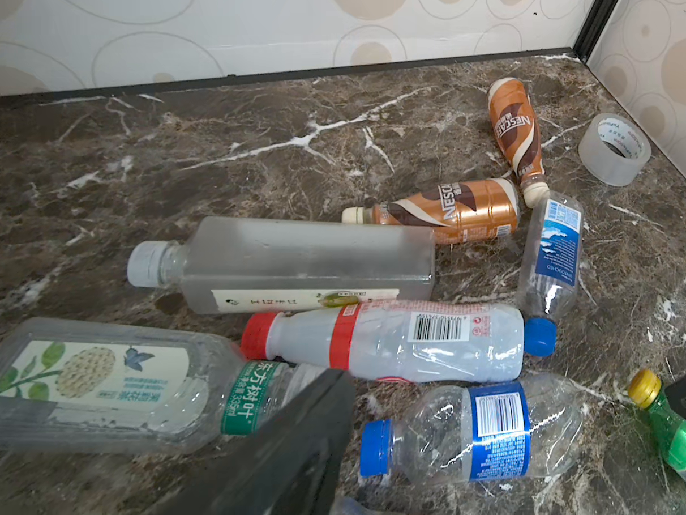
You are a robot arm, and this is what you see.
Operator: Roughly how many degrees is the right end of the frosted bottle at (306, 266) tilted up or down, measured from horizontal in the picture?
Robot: 0°
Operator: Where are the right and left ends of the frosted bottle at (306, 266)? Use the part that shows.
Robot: (434, 265) and (127, 267)
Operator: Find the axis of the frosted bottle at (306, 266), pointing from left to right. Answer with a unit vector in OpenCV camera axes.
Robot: x=1.00, y=0.05, z=-0.07
